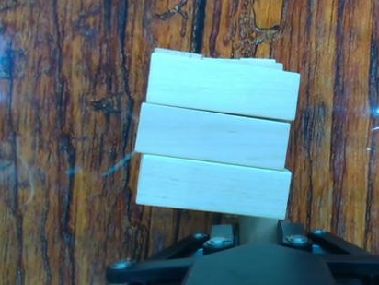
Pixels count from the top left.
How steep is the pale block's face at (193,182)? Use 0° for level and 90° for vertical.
2°.

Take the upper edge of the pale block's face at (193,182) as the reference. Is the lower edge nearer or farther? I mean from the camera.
Farther.

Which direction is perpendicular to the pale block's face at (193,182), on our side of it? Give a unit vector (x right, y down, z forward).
[-0.06, 0.12, -0.99]

